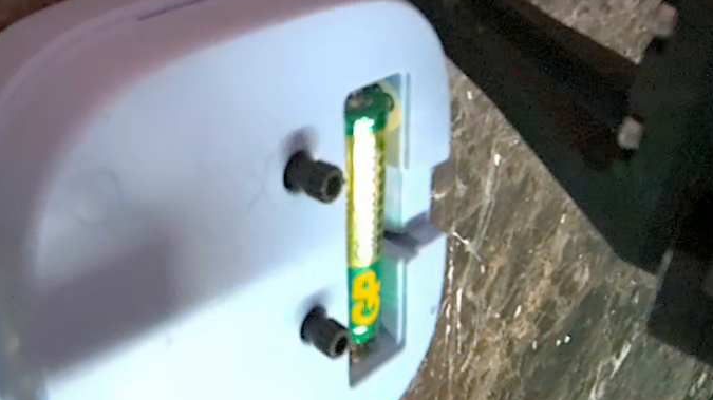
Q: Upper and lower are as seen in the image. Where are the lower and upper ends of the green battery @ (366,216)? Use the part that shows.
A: (364,355) and (367,83)
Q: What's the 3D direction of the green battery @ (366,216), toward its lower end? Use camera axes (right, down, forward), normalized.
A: (-0.01, 0.89, 0.46)
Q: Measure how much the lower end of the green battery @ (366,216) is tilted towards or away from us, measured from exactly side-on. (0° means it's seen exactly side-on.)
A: away from us by 29°
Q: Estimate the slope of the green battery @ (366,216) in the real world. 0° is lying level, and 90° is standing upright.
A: 0°
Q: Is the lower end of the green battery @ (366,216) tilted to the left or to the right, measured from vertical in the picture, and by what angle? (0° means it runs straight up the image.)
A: to the left by 1°
